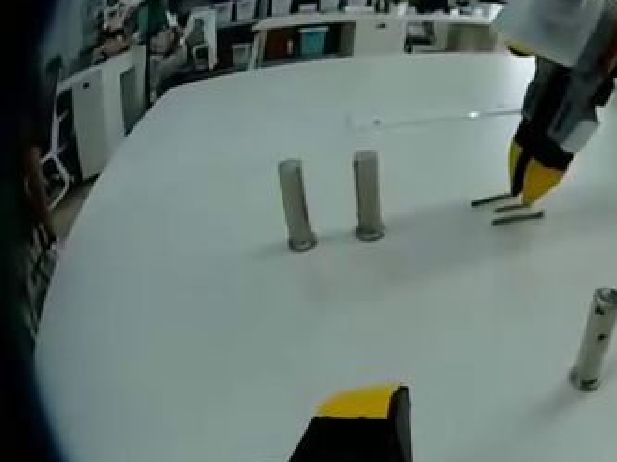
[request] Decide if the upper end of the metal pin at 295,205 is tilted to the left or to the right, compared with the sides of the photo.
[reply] Left
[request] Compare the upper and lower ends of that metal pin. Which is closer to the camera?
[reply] Upper
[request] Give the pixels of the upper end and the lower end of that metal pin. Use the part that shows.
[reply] 288,159 and 304,251
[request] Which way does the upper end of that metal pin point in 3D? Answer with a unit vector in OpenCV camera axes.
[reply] [-0.18, -0.85, -0.49]
